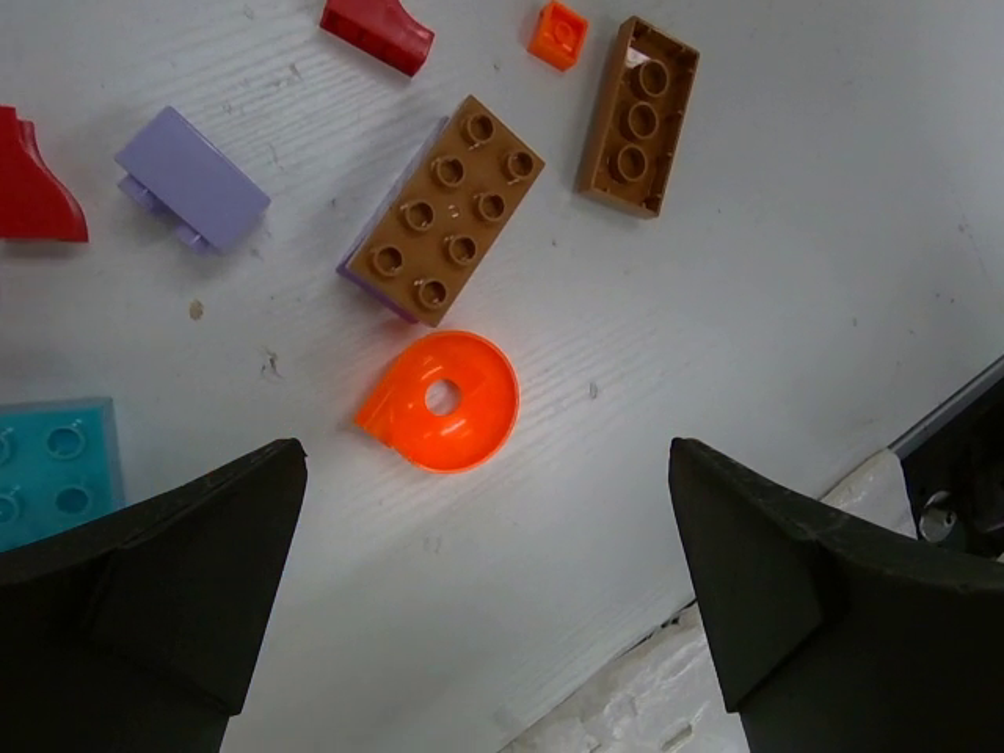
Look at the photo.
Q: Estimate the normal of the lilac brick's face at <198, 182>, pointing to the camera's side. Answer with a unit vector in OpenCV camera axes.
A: (0.37, 0.11, -0.92)
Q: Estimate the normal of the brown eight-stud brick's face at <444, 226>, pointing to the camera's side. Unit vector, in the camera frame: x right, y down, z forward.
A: (0.37, 0.11, -0.92)
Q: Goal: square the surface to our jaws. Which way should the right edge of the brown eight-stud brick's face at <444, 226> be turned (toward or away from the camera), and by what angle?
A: Turn it toward the camera by 22 degrees.
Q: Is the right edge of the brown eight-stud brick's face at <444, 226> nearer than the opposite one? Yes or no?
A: No.
